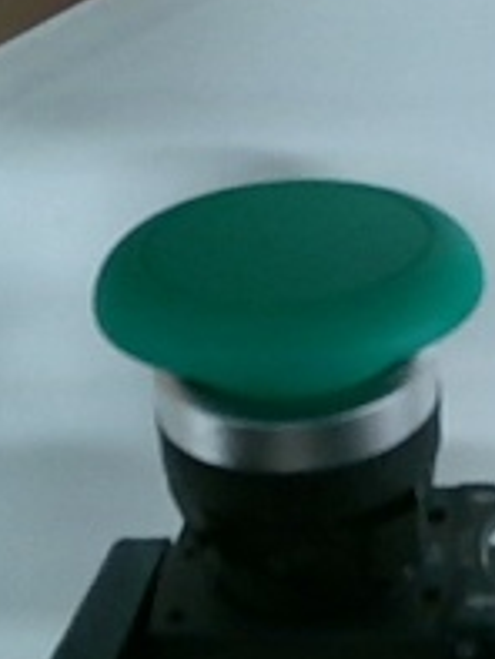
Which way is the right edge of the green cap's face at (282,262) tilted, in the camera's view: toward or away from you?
toward me
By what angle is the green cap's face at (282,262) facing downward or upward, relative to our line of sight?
upward by 64°
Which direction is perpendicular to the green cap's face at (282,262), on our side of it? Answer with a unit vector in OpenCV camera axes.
[-0.13, -0.87, -0.48]
